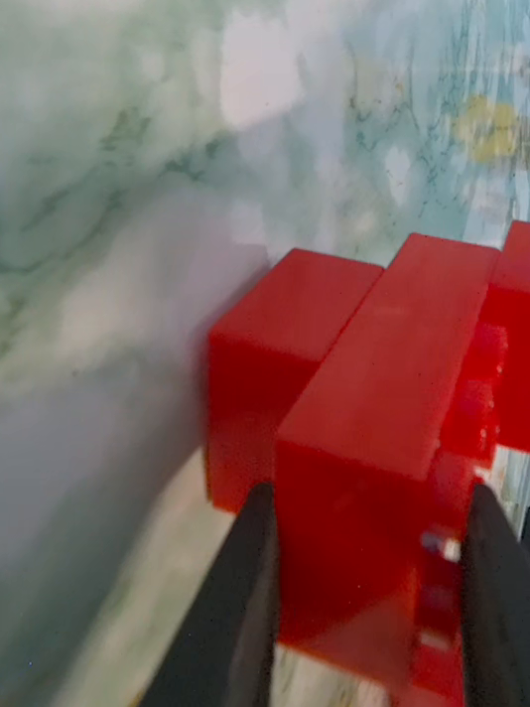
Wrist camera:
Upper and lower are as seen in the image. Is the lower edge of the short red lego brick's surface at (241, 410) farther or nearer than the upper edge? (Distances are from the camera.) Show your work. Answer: Normal (right, down, forward): (-0.40, 0.43, -0.81)
Result: Farther
